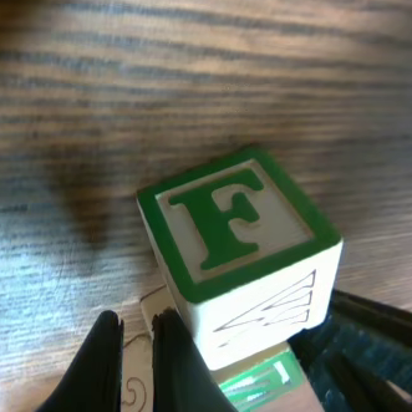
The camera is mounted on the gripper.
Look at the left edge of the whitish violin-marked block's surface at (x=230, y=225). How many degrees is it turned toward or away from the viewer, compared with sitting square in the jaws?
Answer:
Away by 11°.
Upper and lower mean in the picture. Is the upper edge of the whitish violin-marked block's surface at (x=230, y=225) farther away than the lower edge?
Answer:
Yes.
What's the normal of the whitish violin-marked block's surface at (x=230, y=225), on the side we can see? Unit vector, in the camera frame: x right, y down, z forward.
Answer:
x=-0.05, y=-0.60, z=-0.80
